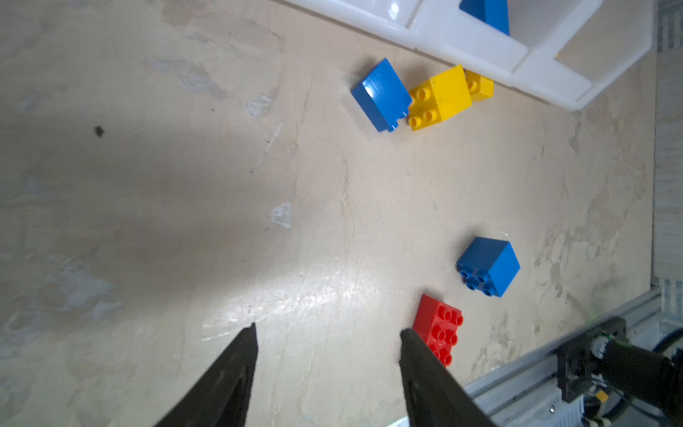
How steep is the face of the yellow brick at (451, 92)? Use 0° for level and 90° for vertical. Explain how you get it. Normal (right, down, forward): (0.44, 0.05, -0.89)
Up: (0.45, 0.05, -0.89)
Result: 1 degree.
